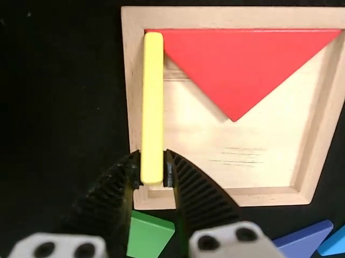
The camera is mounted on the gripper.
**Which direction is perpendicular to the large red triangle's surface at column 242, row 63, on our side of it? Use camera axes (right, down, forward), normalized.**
(0.09, 0.41, -0.91)

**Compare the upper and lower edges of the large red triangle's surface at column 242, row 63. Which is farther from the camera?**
lower

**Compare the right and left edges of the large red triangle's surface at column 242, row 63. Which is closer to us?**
left

